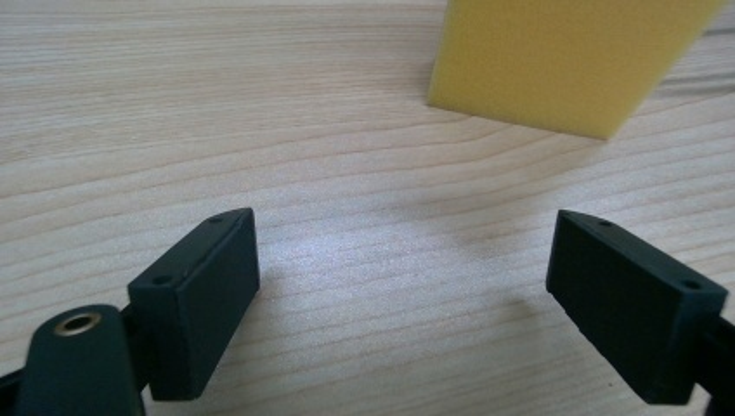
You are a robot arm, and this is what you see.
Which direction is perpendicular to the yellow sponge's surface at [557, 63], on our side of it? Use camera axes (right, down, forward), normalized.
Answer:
(-0.22, 0.83, -0.51)
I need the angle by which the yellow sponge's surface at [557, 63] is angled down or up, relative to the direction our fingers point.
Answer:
41 degrees down
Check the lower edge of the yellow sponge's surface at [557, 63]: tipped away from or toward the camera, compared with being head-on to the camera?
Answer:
away from the camera
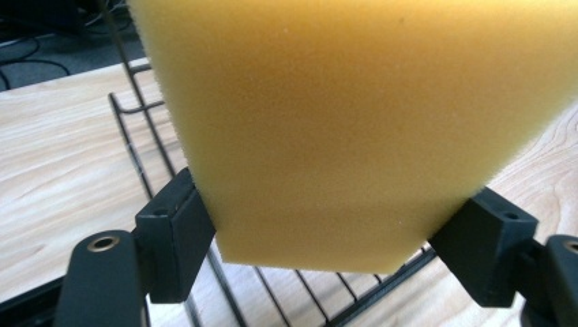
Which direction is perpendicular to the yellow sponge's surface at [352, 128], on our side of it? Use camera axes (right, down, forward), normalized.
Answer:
(-0.06, 0.80, -0.60)
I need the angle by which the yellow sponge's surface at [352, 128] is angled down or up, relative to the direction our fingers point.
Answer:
36 degrees down
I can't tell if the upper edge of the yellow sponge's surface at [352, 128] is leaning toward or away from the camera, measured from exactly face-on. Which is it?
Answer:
toward the camera
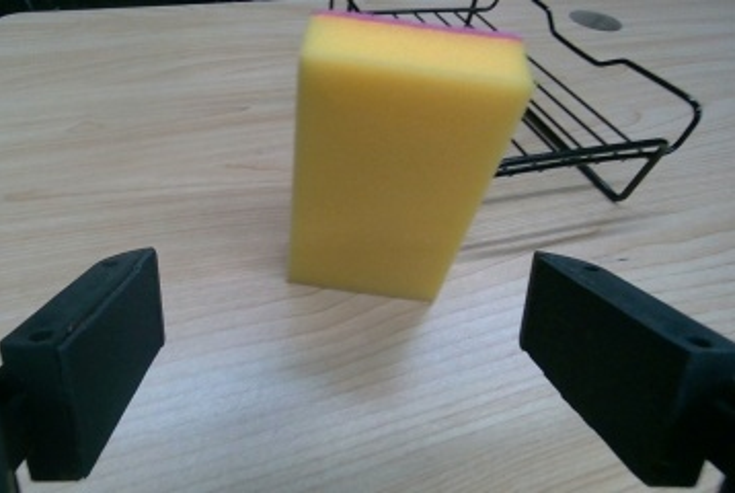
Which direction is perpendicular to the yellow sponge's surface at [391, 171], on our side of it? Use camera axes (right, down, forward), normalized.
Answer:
(-0.04, 0.73, -0.68)
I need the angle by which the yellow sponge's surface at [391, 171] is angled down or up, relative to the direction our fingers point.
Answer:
30 degrees down
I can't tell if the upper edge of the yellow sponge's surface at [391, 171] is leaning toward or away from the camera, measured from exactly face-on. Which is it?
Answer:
toward the camera
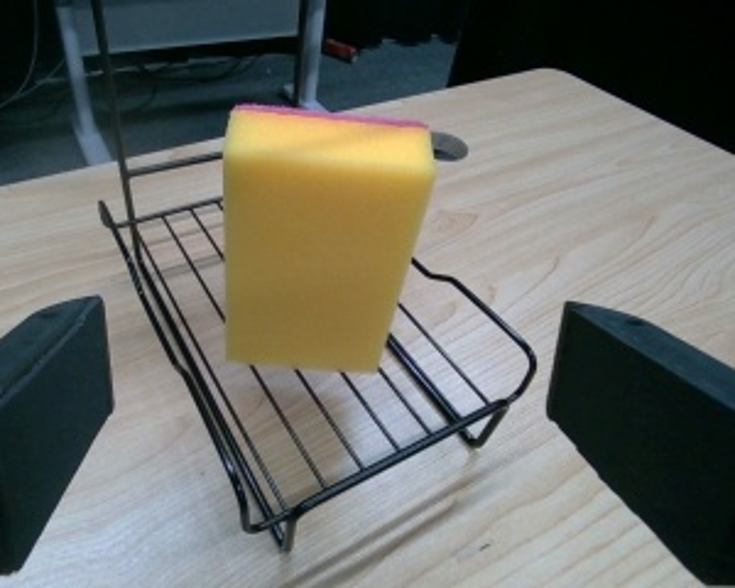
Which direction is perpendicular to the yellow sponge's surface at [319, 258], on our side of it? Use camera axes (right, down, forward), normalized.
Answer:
(0.09, 0.69, -0.72)
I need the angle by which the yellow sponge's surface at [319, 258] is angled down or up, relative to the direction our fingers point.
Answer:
26 degrees down
